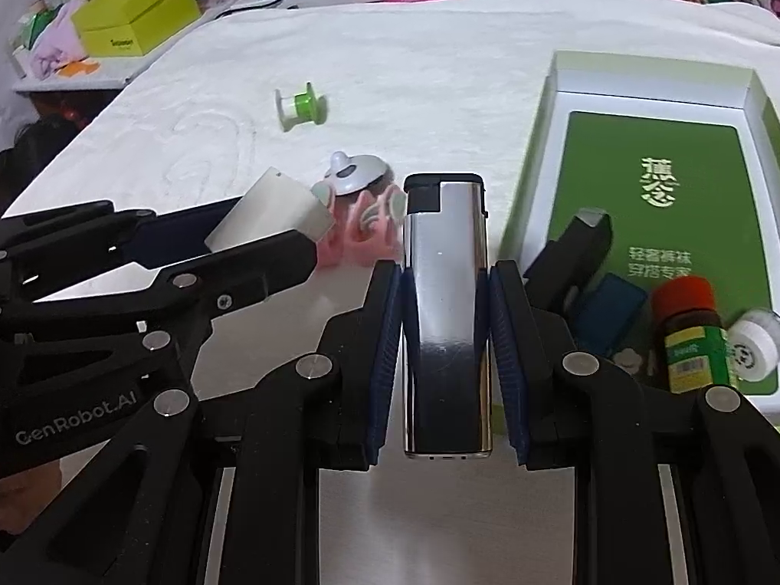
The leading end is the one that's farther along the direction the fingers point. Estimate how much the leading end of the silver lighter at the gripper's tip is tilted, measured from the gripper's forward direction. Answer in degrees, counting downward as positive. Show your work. Ends: upper 447,174; lower 446,457
Axis, lower to upper (right, down, forward): (0.04, -0.98, 0.19)
Fingers: (0.10, -0.52, 0.85)
Result: -48
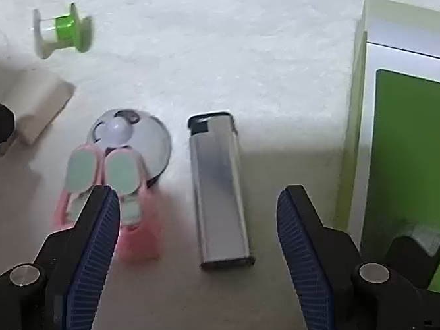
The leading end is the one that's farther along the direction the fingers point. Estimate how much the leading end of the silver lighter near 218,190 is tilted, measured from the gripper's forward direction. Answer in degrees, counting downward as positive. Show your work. Ends: upper 209,113; lower 226,268
Axis, lower to upper (right, down, forward): (-0.10, -0.85, 0.52)
Fingers: (-0.06, -0.42, 0.90)
Result: -33
